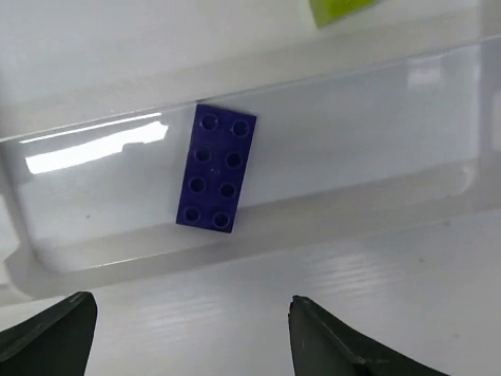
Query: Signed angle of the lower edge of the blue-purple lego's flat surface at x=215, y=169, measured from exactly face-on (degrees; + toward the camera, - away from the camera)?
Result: -5
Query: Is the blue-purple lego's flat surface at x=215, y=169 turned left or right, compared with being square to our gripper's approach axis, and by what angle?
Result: 1° left
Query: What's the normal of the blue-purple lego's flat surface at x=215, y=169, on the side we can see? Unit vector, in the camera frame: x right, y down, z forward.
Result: (0.08, 0.13, -0.99)
